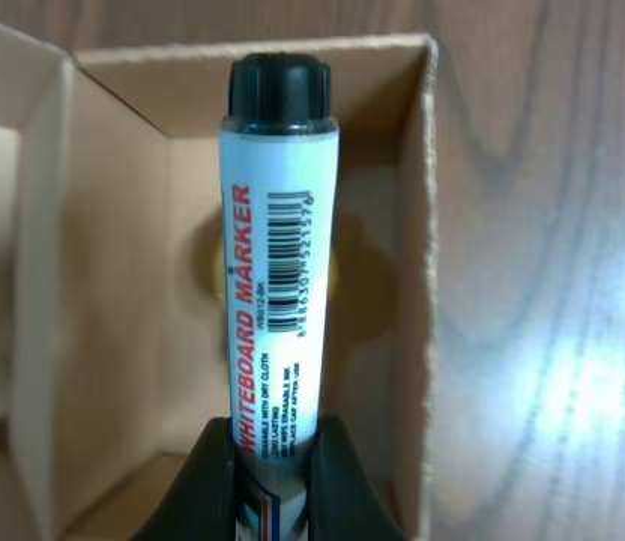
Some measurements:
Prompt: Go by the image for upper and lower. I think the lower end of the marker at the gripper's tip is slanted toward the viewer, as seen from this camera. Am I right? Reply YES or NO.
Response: NO

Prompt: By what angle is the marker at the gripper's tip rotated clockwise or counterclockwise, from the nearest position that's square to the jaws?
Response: 1° CCW.

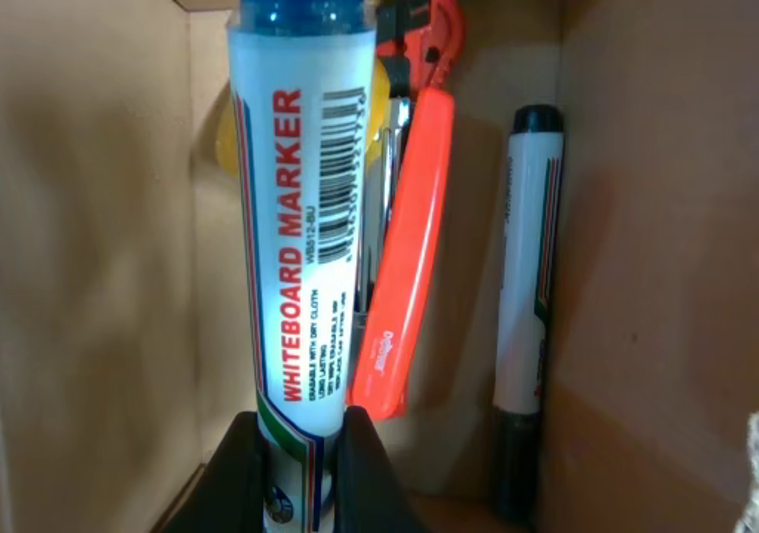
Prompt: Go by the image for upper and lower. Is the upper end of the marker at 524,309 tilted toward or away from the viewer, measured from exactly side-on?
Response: Toward.

